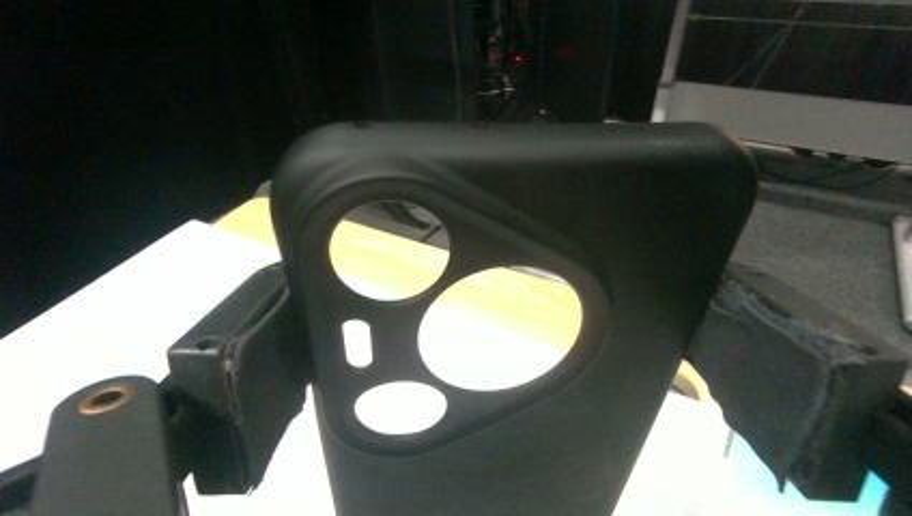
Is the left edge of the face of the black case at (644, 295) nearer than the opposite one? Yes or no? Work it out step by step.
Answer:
Normal (right, down, forward): x=0.08, y=0.45, z=-0.89
Result: yes
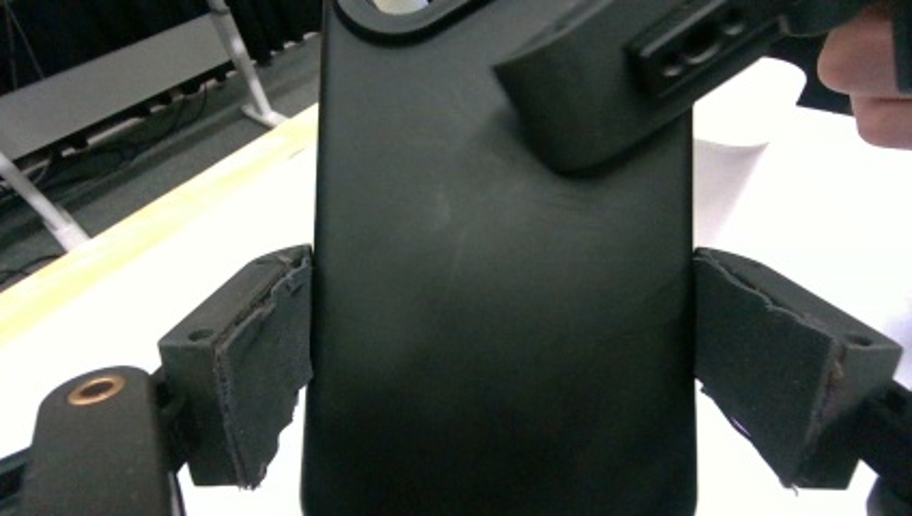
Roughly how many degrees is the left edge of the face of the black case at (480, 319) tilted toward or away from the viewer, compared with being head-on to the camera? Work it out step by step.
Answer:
Normal (right, down, forward): x=-0.06, y=-0.04, z=-1.00
Result: 0 degrees
